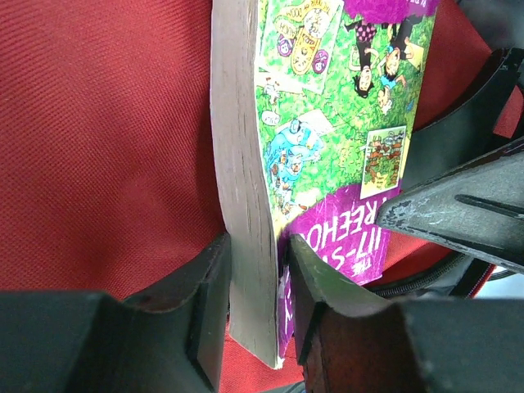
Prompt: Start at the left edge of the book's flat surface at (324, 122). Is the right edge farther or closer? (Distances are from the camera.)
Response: farther

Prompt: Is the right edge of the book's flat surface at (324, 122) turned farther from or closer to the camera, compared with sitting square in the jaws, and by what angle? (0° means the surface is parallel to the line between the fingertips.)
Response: 39° farther

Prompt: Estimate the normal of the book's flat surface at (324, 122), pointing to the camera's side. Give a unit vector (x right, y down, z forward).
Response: (0.62, 0.24, -0.75)

